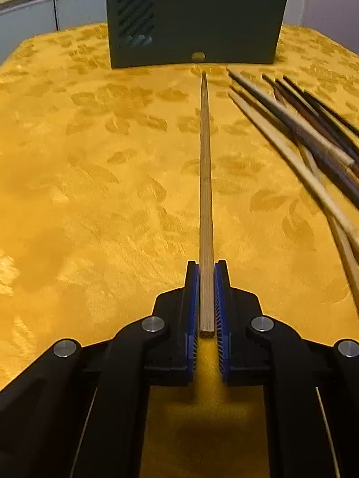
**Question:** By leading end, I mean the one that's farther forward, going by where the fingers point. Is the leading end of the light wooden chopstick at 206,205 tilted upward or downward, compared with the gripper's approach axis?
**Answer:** Upward

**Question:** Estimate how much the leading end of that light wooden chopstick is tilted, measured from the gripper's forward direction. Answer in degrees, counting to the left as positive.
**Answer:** 0

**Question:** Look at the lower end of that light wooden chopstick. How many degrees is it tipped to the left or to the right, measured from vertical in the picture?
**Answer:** 1 degree to the right

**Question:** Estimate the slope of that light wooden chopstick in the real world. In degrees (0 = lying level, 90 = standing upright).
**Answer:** 2 degrees

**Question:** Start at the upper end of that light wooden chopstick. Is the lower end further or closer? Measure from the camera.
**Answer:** Closer

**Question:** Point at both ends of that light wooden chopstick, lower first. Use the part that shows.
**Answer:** 207,337 and 204,73

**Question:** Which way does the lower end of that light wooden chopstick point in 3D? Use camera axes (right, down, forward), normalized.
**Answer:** (-0.05, 0.82, -0.57)

